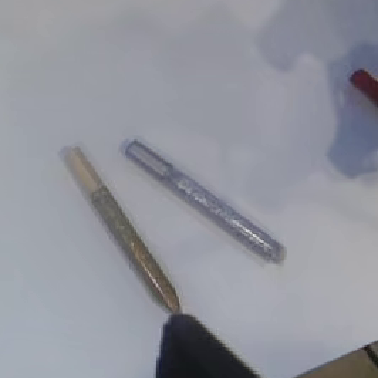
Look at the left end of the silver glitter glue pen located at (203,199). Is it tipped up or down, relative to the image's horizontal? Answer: Up.
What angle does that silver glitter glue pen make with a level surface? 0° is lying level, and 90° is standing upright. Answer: 2°.
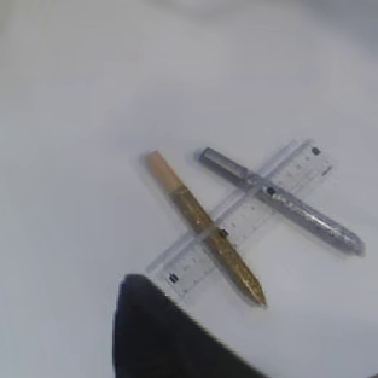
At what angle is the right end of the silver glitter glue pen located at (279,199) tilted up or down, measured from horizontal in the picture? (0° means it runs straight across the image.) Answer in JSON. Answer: {"direction": "down", "degrees": 32}
